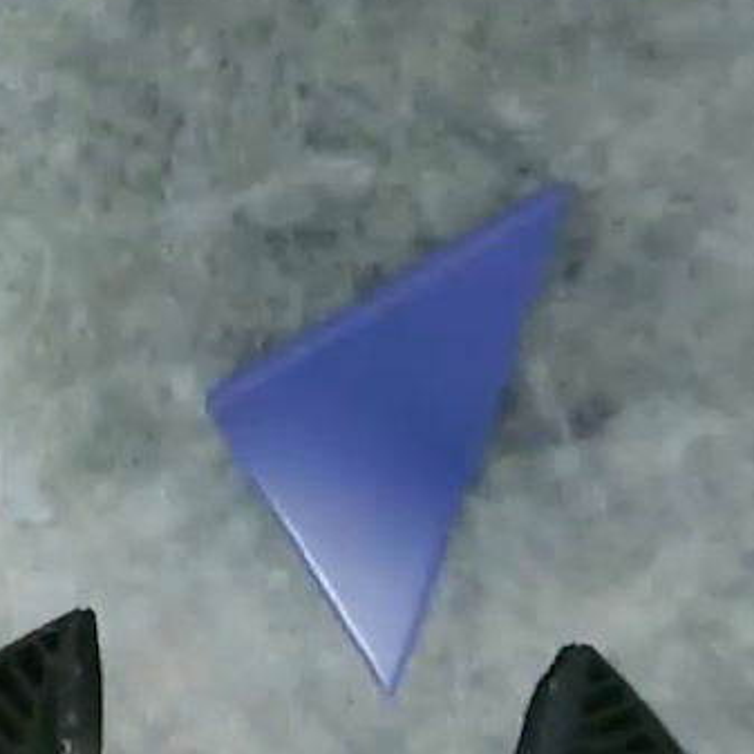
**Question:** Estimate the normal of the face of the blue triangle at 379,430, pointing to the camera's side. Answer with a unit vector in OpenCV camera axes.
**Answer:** (0.04, 0.13, -0.99)

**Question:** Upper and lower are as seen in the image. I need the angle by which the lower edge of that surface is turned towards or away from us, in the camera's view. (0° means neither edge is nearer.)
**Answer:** away by 11 degrees

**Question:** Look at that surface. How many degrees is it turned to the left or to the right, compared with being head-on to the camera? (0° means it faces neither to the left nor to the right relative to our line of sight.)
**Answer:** right by 2 degrees

